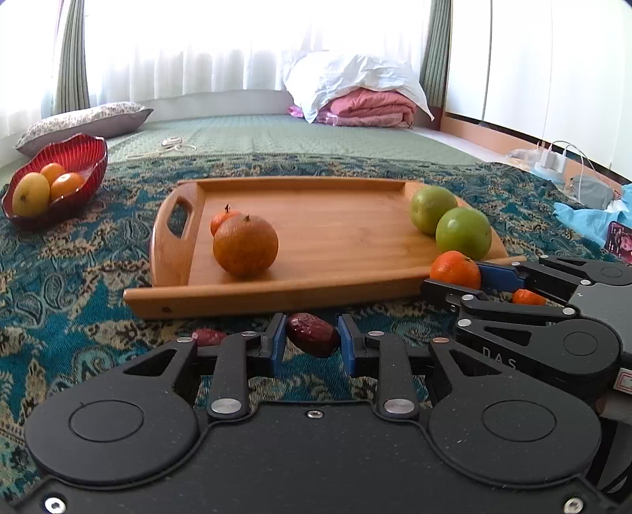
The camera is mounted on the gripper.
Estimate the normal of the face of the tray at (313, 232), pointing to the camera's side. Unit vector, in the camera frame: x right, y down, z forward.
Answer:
[0.09, -0.84, -0.54]
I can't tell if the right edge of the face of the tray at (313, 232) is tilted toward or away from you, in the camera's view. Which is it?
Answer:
away
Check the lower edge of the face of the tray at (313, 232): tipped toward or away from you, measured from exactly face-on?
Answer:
toward
